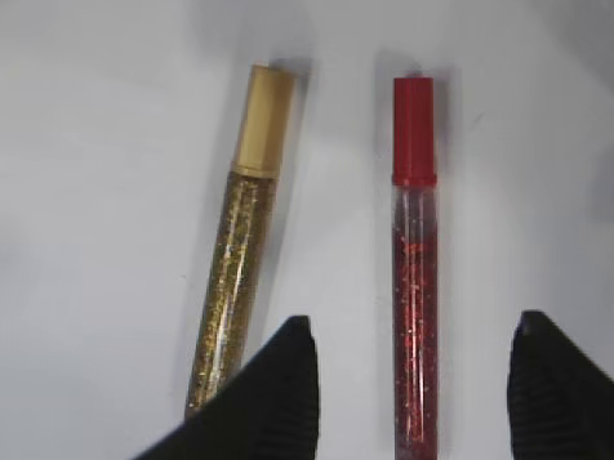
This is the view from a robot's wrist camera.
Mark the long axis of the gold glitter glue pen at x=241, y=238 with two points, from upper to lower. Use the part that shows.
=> x=275, y=68 and x=204, y=418
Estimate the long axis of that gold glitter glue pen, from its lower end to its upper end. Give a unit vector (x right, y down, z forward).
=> [0.20, -0.95, -0.24]
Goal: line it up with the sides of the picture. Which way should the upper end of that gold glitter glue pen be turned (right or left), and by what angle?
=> Turn it left by 11 deg
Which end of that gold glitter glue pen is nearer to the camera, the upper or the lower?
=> Upper
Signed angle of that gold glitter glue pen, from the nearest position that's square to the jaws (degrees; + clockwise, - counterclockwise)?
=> 14
